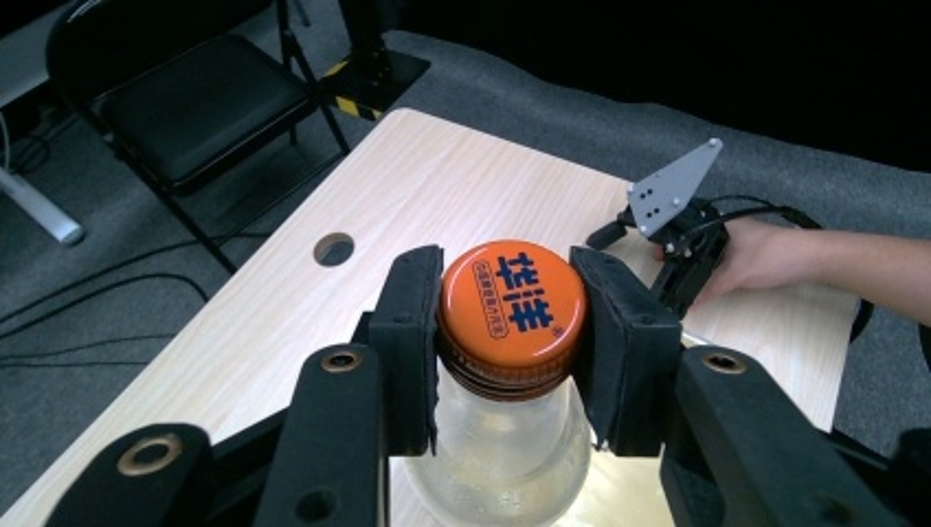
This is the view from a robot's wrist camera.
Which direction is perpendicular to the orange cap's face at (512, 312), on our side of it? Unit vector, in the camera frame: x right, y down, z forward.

x=-0.01, y=-0.58, z=-0.81

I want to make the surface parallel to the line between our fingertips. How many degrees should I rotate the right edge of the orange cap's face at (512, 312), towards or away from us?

Turn it 1° away from us.

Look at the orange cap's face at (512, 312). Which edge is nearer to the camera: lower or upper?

The lower edge.

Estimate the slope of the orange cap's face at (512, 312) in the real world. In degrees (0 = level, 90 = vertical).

5°.

